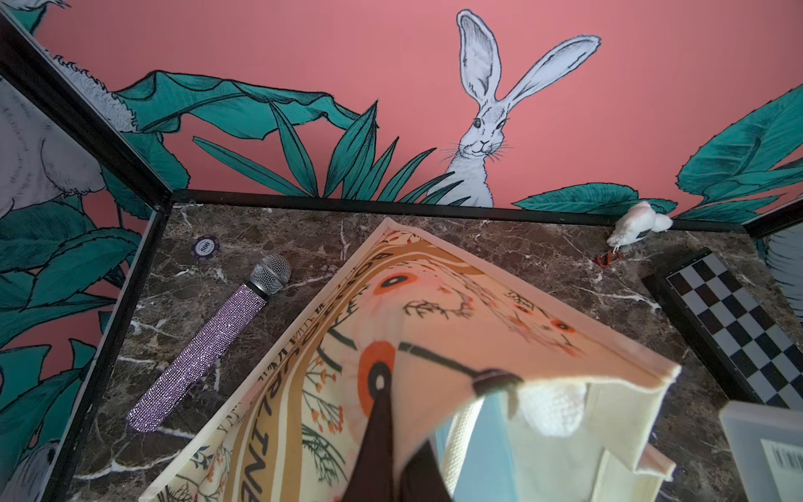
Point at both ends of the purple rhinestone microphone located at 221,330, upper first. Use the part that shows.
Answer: 285,259 and 133,428
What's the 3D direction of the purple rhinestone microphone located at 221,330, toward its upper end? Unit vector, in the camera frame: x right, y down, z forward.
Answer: (0.57, -0.74, 0.36)
